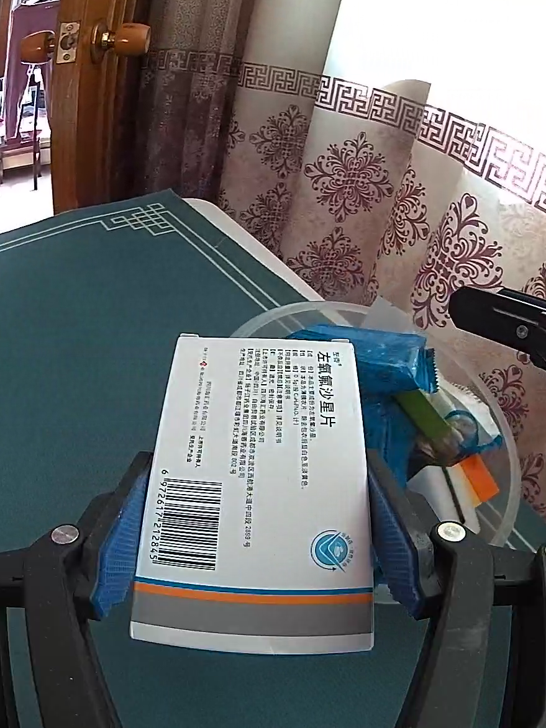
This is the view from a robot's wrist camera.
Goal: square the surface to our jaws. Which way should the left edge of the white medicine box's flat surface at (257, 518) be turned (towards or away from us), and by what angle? Turn it 1° away from us.
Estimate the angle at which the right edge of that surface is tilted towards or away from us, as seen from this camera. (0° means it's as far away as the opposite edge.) 1° away.
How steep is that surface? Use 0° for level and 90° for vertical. 13°.
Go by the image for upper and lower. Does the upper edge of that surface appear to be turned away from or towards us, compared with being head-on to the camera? Away.
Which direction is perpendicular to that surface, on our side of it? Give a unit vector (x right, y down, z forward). (0.05, -0.58, -0.82)
